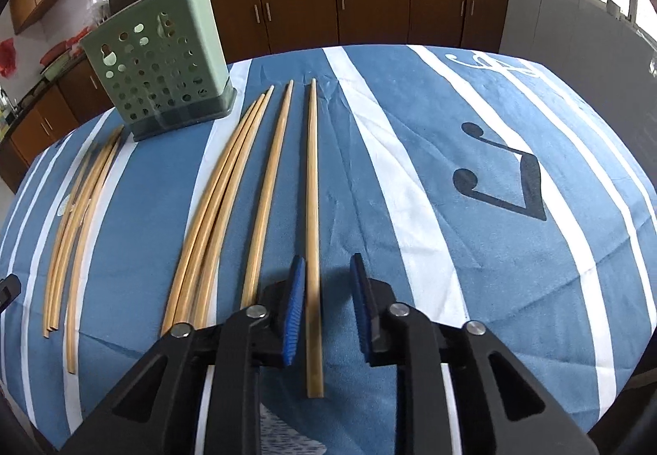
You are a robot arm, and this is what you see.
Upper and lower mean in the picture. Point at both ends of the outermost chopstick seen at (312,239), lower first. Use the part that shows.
(315,398) and (313,79)
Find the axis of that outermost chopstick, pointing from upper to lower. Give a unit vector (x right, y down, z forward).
[0.04, 0.87, -0.49]
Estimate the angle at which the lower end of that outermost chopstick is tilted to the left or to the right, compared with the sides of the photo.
0 degrees.
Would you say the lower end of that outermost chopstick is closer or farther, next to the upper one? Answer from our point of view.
Closer.
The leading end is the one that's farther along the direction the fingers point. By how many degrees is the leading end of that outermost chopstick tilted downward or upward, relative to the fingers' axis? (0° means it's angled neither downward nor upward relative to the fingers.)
Up by 39 degrees.
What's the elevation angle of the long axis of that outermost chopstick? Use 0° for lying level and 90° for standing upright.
1 degree.
